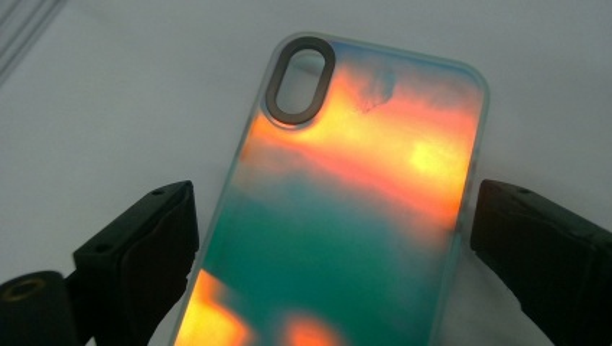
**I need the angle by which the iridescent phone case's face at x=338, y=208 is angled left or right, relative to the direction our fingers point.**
Left by 7 degrees

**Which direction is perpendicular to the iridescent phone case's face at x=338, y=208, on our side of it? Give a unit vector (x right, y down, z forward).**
x=-0.09, y=-0.20, z=-0.98

